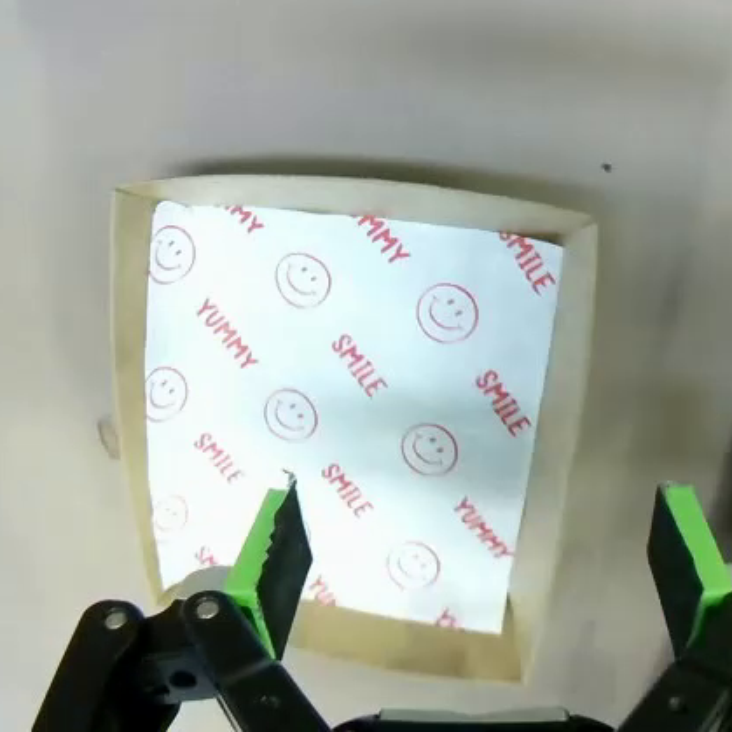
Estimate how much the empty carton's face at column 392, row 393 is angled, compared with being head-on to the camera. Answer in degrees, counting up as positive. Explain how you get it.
Normal (right, down, forward): [-0.26, 0.29, -0.92]
Result: -20

